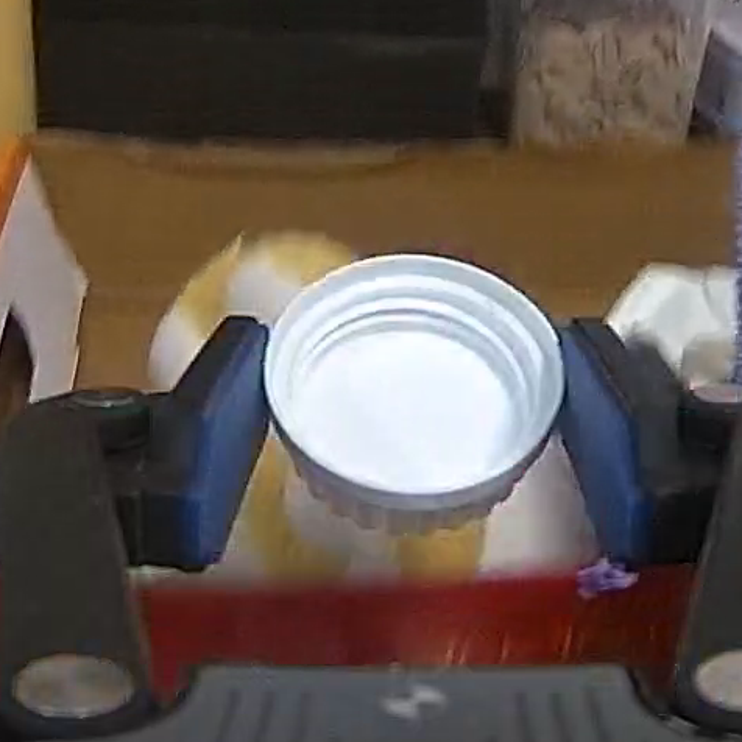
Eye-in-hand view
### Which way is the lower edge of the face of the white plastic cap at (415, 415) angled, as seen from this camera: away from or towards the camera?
Towards.

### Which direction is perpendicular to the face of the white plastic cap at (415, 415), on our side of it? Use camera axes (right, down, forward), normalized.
[-0.02, -0.52, -0.86]

